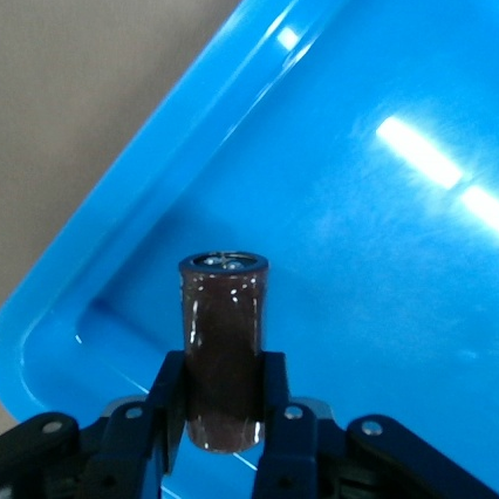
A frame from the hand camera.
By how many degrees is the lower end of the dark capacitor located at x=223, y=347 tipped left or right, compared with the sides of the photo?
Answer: 0 degrees.
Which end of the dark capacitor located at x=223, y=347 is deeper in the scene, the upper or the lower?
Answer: The lower end.
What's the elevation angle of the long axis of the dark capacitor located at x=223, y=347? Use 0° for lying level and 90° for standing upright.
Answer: 3 degrees.
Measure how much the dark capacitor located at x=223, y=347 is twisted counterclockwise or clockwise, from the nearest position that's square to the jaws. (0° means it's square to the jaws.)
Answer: Clockwise by 2 degrees.
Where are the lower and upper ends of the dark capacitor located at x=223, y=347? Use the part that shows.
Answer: x=223, y=453 and x=223, y=252
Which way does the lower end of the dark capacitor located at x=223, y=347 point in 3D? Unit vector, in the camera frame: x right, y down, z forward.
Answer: x=-0.01, y=0.97, z=0.26
